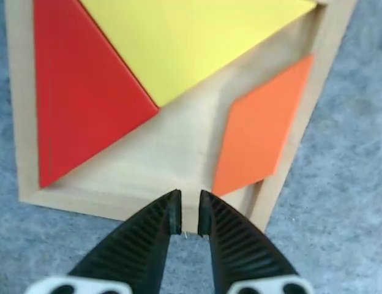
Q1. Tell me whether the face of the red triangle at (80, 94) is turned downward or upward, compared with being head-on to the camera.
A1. Down

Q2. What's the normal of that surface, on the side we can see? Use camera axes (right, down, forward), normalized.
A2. [-0.05, 0.43, -0.90]

